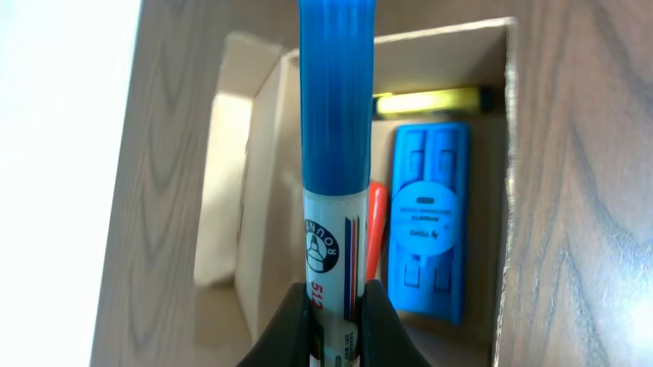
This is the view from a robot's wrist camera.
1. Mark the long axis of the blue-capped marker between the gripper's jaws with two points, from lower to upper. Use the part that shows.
(335, 365) and (333, 0)
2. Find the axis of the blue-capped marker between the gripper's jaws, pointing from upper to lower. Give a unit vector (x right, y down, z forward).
[0.01, 0.97, 0.26]
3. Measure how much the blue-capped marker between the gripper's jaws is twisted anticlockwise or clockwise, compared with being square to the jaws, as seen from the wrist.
1° anticlockwise
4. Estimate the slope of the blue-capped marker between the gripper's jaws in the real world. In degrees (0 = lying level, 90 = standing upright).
20°
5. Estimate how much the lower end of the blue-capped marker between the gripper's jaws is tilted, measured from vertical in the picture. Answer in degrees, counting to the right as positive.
0
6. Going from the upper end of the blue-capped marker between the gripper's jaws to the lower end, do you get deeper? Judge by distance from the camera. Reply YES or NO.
YES
